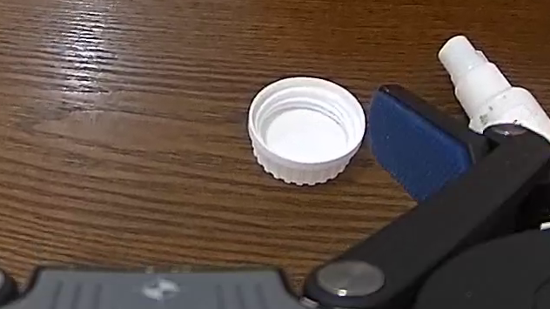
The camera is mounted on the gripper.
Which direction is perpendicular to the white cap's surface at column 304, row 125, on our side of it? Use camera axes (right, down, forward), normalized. [0.09, -0.43, -0.90]
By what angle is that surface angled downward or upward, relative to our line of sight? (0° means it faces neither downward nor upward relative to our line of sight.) Up by 28°.
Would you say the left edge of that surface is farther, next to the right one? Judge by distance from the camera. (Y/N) N
